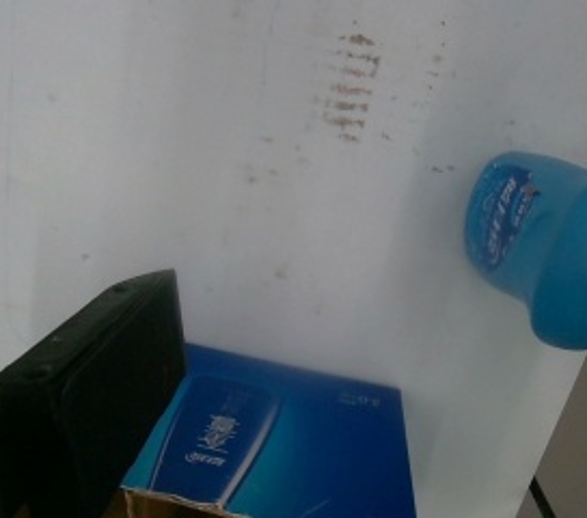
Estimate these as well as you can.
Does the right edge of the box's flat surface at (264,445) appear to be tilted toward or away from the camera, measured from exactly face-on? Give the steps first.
Normal (right, down, forward): (0.19, -0.93, -0.31)
Result: away from the camera

